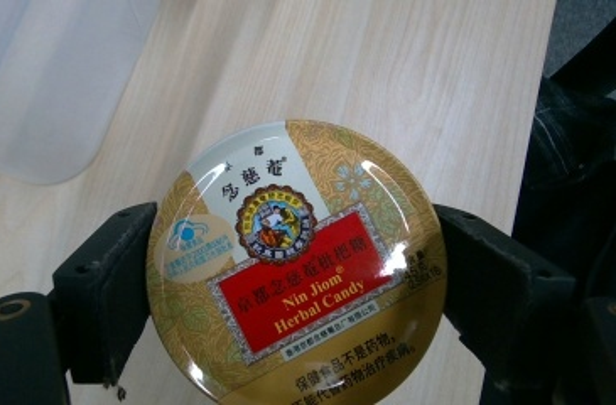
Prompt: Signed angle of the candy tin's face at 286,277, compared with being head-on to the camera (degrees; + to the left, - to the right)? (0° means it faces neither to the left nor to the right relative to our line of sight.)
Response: -6

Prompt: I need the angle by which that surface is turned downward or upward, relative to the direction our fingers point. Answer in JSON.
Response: {"direction": "up", "degrees": 22}

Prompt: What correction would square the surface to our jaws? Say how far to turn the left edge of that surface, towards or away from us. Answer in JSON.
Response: {"turn": "away", "degrees": 2}

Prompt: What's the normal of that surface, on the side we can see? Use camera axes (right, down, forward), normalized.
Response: [0.16, -0.08, -0.98]

